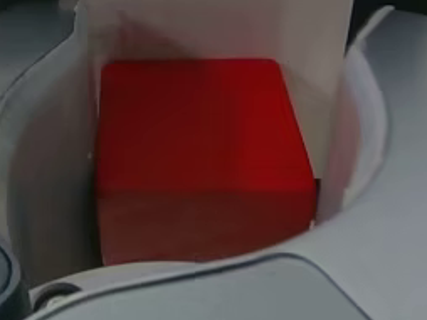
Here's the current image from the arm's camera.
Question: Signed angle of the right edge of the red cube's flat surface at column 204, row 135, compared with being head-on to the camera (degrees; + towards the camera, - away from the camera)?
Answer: -3

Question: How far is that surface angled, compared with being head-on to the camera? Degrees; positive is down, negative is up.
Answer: -46

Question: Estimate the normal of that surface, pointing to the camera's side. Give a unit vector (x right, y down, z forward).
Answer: [0.05, -0.70, -0.71]

